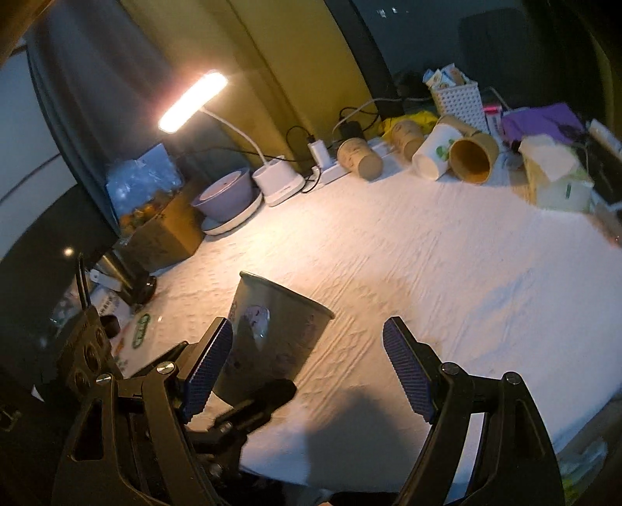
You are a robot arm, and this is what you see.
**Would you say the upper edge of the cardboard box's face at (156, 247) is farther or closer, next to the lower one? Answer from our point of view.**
Closer

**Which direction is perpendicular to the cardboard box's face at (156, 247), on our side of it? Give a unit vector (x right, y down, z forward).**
[0.04, 0.68, -0.73]

